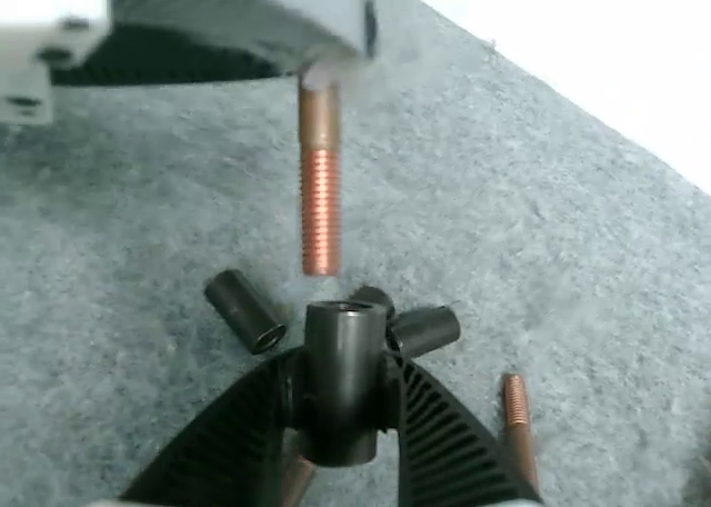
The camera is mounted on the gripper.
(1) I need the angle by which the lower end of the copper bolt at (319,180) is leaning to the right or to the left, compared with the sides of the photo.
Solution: right by 1°
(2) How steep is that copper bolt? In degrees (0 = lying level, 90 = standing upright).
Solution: 37°
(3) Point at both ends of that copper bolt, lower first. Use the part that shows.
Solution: (321,275) and (317,78)
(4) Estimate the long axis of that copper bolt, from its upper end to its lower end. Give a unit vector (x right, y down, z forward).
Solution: [0.02, 1.00, -0.02]
